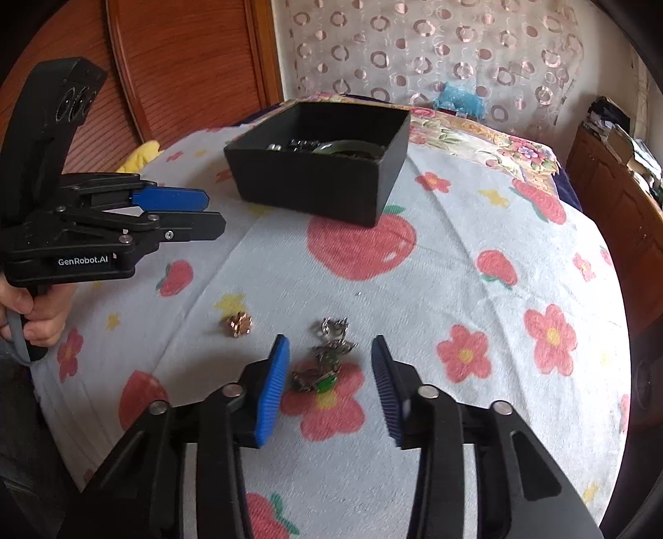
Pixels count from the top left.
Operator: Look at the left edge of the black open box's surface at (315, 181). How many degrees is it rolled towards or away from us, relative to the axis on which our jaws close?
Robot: away from us by 23 degrees
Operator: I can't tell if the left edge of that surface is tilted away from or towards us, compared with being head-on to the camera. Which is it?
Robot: away from us
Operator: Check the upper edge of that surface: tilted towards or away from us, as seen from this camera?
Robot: towards us
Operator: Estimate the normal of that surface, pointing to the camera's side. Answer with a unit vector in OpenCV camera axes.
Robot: x=-0.39, y=0.75, z=-0.53
